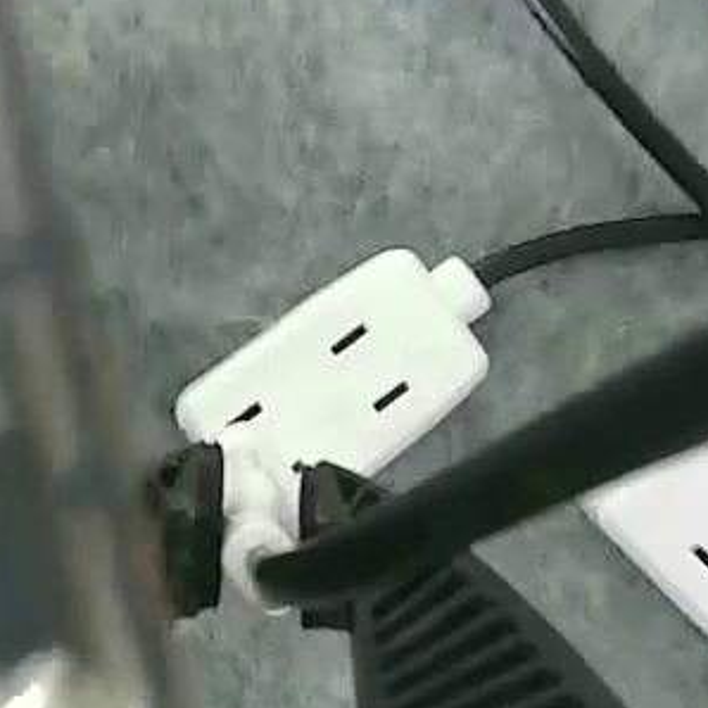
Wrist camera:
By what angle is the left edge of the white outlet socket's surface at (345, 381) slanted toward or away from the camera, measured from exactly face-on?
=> toward by 1 degree
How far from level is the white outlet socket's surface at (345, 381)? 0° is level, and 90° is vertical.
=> 7 degrees
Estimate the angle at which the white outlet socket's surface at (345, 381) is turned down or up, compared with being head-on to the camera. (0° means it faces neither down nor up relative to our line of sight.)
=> up by 3 degrees
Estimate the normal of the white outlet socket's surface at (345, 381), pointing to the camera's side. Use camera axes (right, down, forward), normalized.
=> x=0.02, y=-0.07, z=-1.00
